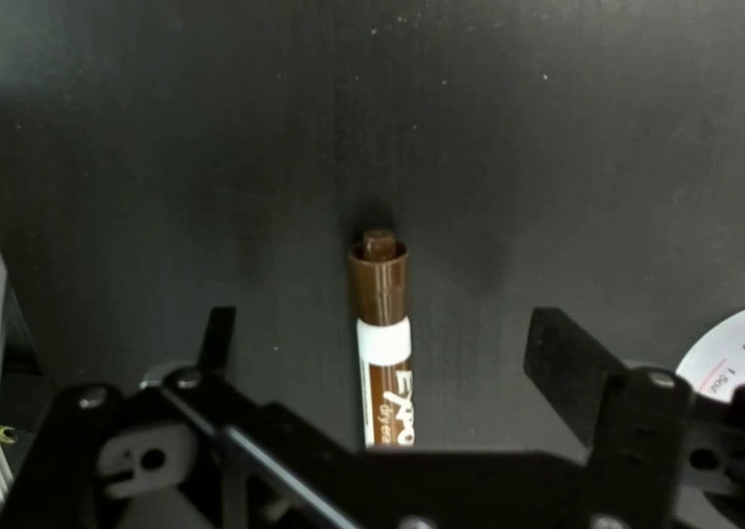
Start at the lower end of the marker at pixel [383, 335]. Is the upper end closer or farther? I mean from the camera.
Closer
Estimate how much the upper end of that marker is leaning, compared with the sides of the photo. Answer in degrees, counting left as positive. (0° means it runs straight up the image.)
3
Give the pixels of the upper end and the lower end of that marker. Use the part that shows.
[377, 229] and [389, 447]
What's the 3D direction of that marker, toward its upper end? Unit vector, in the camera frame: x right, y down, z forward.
(-0.05, -0.89, -0.45)
